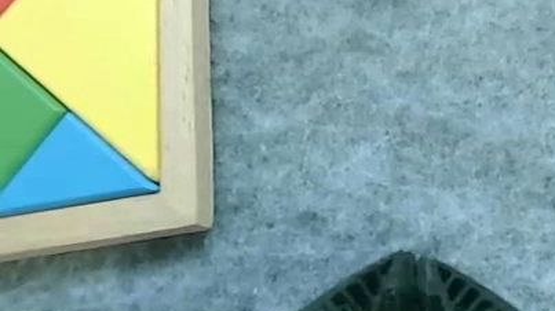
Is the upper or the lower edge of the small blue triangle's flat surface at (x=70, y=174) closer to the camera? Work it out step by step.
Normal (right, down, forward): x=-0.40, y=-0.21, z=-0.89
Result: Lower
